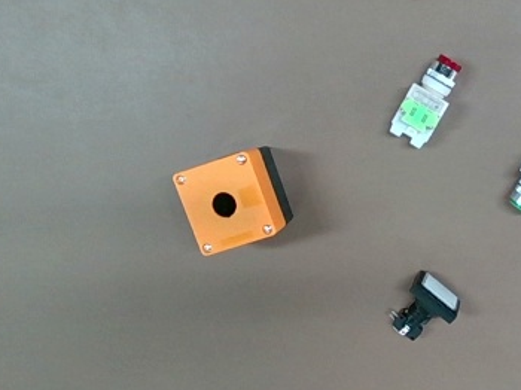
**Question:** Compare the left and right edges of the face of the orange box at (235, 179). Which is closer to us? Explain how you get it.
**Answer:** Normal (right, down, forward): x=-0.29, y=0.18, z=-0.94
Result: The right edge

